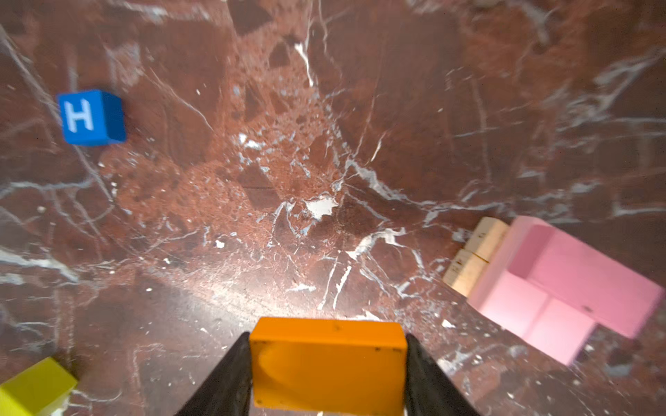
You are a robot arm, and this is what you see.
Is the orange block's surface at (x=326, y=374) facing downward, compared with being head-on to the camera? Yes
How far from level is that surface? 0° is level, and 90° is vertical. 3°
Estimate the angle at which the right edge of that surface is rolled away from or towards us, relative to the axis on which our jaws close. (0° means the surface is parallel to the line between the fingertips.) Towards us by 6°
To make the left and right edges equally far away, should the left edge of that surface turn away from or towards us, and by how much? Turn it towards us by 7°
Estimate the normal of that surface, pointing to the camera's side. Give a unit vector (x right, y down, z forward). (-0.07, 0.09, -0.99)
